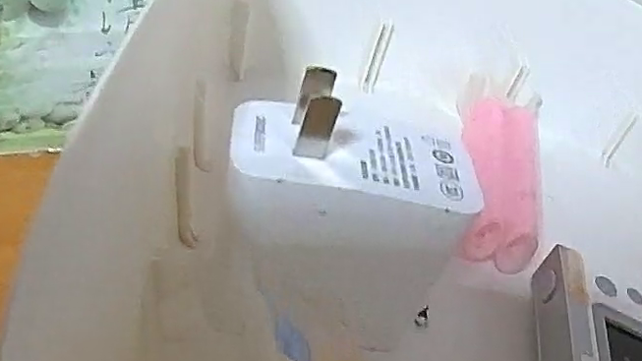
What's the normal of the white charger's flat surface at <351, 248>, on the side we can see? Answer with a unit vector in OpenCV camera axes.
x=0.05, y=0.60, z=-0.80
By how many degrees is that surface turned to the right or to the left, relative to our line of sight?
6° right
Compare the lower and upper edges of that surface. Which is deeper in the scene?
lower
